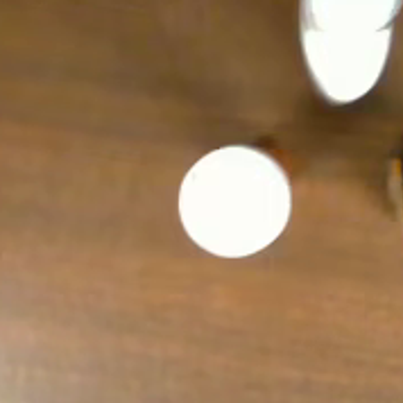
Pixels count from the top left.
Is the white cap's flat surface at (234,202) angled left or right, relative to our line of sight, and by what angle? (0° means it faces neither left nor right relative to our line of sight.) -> left by 8 deg
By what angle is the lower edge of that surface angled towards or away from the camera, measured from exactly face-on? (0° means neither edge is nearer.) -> away by 6 deg
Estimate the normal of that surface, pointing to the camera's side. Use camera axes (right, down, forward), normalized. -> [-0.19, 0.10, -0.98]
